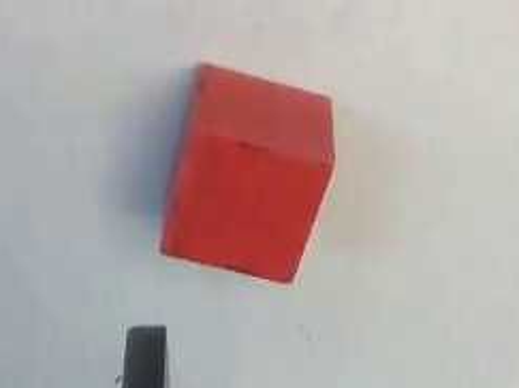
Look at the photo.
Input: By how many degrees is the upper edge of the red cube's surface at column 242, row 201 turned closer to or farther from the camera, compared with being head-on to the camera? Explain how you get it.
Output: Normal (right, down, forward): (-0.04, 0.51, -0.86)
Result: Closer by 31°.
